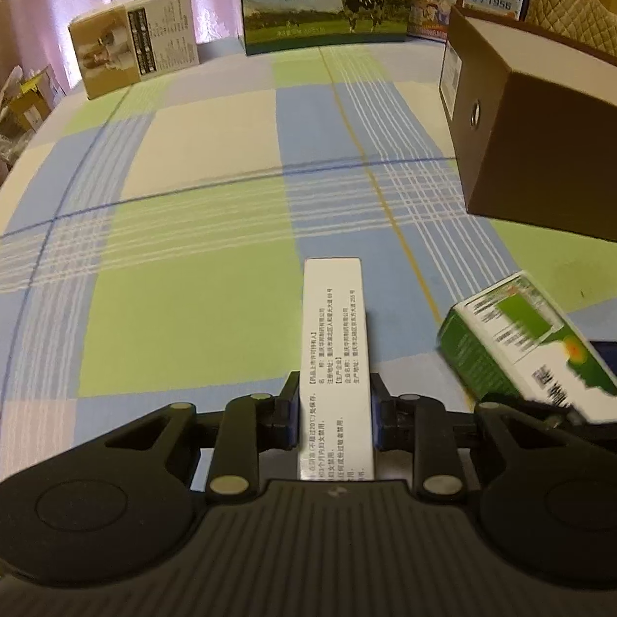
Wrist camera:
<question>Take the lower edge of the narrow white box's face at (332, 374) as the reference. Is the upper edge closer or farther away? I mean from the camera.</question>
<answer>farther away</answer>
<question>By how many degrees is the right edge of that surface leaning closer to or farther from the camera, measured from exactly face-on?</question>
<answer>1° closer to the camera</answer>
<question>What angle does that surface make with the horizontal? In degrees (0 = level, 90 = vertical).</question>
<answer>2°</answer>
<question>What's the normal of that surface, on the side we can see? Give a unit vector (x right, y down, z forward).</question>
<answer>[-0.08, -0.53, -0.84]</answer>
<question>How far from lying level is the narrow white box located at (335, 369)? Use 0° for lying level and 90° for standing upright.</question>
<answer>0°</answer>
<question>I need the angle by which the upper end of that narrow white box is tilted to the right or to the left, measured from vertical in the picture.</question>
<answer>0°</answer>
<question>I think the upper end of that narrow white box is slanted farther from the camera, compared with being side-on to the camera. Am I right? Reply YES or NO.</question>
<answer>YES</answer>
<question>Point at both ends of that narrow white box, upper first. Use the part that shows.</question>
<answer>(336, 258) and (334, 480)</answer>
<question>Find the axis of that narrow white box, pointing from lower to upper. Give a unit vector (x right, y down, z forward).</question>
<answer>[0.05, -0.85, 0.53]</answer>
